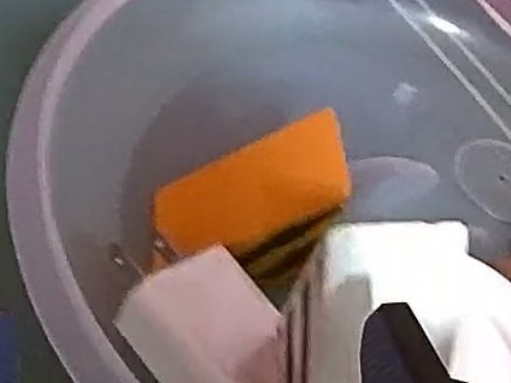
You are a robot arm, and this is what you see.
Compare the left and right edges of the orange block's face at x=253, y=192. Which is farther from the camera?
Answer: left
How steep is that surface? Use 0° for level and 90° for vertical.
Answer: 41 deg
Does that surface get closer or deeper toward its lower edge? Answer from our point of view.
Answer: closer
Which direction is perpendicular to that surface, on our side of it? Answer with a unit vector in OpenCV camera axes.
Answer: (-0.45, -0.42, -0.79)
